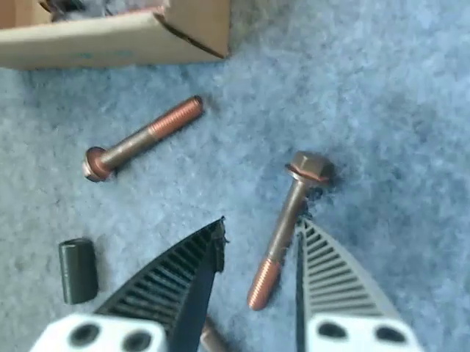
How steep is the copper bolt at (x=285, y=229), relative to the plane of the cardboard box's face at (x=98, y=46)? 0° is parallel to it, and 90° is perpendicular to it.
72 deg
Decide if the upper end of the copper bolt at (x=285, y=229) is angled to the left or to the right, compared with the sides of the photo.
Right
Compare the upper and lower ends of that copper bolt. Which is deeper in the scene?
Lower
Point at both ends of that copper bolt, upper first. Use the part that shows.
(x=314, y=152) and (x=254, y=310)
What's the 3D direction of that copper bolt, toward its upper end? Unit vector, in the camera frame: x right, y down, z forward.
x=0.28, y=-0.90, z=-0.32
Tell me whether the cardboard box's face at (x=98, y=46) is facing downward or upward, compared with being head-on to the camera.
Down
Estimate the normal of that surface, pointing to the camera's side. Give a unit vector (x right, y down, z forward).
x=-0.05, y=0.99, z=0.13
